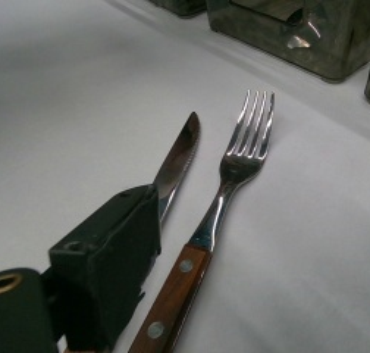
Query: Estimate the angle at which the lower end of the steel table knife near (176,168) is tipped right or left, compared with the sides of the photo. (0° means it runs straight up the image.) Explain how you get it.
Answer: Ends: lower (154,224); upper (197,113)
Result: 21 degrees left
